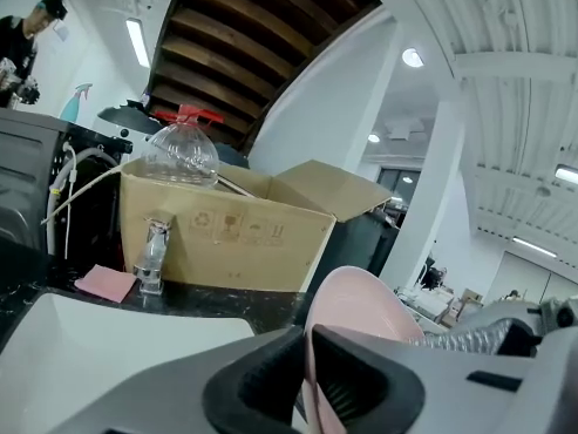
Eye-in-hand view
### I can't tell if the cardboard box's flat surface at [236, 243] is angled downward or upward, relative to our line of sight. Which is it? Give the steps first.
Normal (right, down, forward): [0.38, 0.35, -0.86]
Result: Down.

